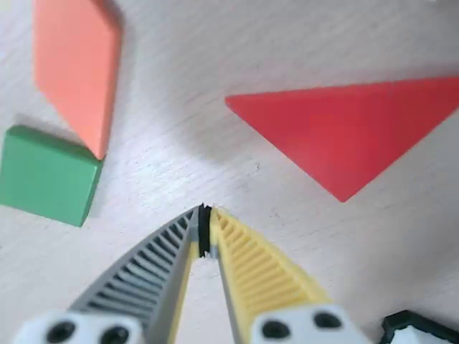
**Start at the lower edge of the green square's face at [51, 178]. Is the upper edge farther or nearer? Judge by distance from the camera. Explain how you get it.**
Normal (right, down, forward): x=0.07, y=0.50, z=-0.86
Result: Nearer

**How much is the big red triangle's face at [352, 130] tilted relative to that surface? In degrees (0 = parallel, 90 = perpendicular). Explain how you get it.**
Normal (right, down, forward): x=0.05, y=0.48, z=-0.88
Other normal: x=0.07, y=0.50, z=-0.86
Result: 2°

